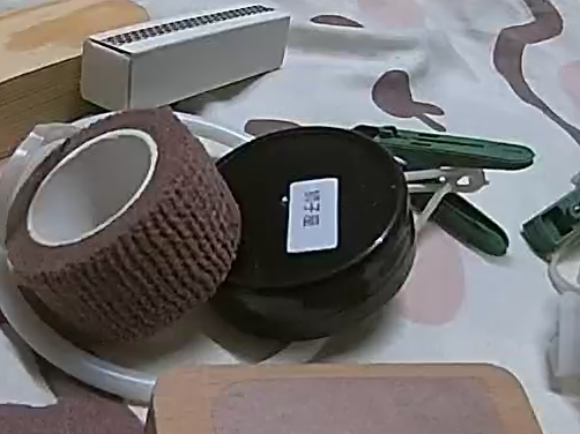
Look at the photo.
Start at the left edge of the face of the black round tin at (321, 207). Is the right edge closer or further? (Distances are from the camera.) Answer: Closer
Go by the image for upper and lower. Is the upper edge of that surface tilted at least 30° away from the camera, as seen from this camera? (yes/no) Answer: Yes
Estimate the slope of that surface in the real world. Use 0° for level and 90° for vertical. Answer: 24°
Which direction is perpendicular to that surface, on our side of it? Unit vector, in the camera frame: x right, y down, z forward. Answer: (-0.15, -0.67, -0.72)
